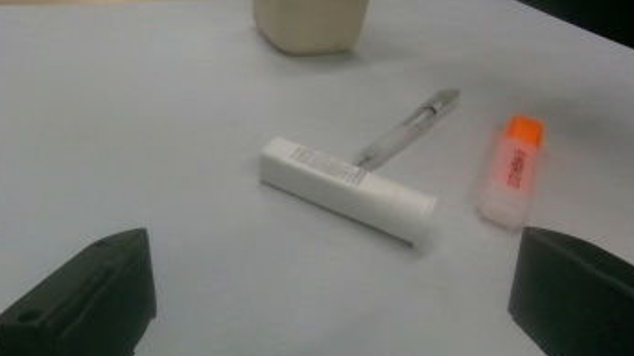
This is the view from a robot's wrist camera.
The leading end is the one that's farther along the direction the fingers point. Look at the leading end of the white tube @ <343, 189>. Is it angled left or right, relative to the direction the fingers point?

Left

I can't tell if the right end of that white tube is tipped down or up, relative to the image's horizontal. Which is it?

Down

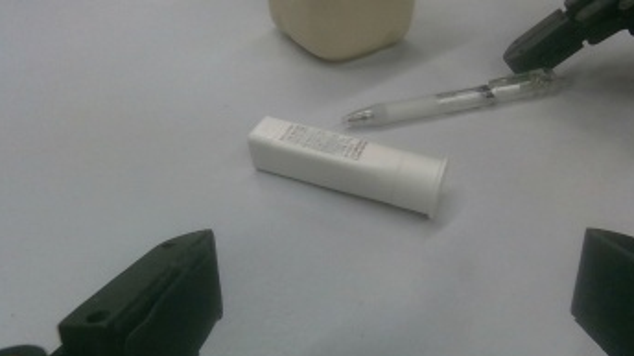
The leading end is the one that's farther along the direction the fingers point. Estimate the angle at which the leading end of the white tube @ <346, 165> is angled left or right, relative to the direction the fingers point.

72 deg left

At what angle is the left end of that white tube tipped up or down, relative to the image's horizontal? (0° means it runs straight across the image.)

15 deg up

